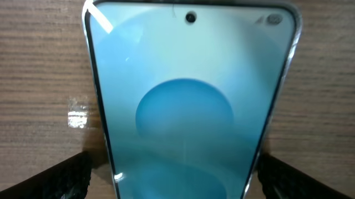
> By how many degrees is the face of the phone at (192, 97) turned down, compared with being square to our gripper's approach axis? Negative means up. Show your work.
Normal (right, down, forward): x=-0.01, y=0.45, z=-0.89
Fingers: x=0.00, y=-0.44, z=0.90
Result: 1
